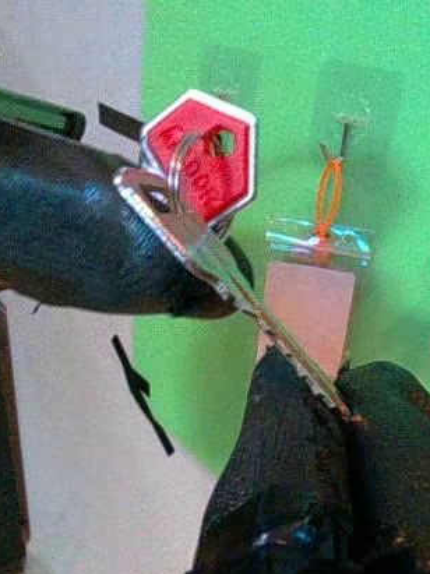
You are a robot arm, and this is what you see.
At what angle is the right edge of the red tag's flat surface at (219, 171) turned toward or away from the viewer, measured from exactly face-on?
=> 1° toward
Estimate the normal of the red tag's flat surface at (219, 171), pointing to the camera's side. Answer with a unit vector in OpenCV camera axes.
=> (-0.03, 0.16, -0.99)
